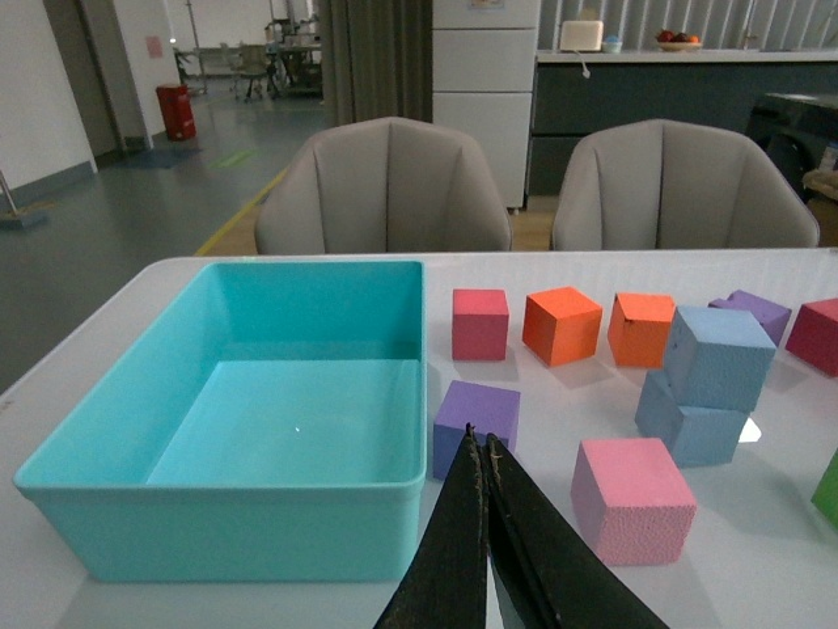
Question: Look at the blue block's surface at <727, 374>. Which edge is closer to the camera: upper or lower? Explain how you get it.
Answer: Normal (right, down, forward): x=-0.19, y=0.48, z=-0.86
Result: the upper edge

